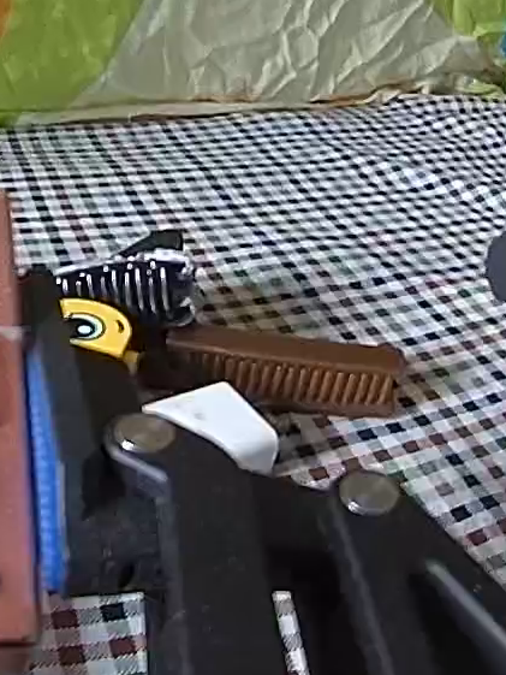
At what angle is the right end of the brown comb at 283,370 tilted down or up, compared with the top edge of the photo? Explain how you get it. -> Ends: right 400,392; left 166,343
Result: 12° down
